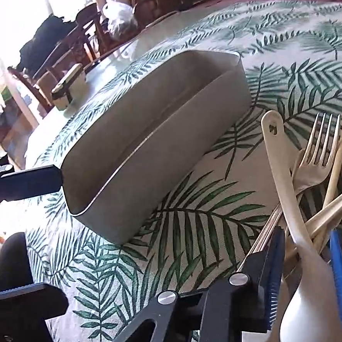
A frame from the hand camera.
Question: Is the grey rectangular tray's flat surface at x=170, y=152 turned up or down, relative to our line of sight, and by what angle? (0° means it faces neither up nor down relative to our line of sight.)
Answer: down by 23°

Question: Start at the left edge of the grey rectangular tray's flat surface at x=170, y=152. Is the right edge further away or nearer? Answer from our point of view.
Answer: further away

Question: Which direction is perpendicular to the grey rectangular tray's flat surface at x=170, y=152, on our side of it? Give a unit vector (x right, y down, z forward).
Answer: x=0.53, y=0.39, z=-0.76

